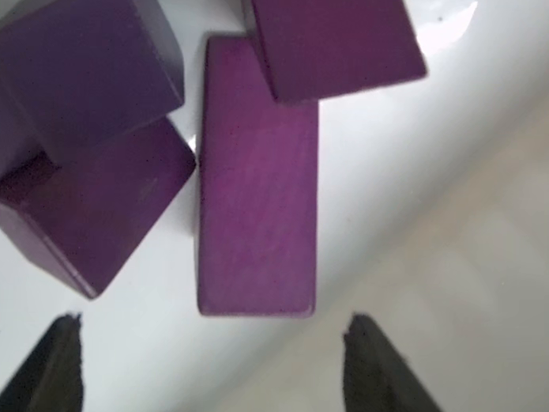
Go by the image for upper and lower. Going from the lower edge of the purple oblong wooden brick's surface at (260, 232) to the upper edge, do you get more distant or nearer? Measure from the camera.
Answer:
nearer
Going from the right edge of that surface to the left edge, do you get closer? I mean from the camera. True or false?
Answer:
true
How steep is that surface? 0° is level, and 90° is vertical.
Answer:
14 degrees
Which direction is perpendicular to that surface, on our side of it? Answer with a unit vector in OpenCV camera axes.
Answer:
x=0.17, y=0.36, z=-0.92
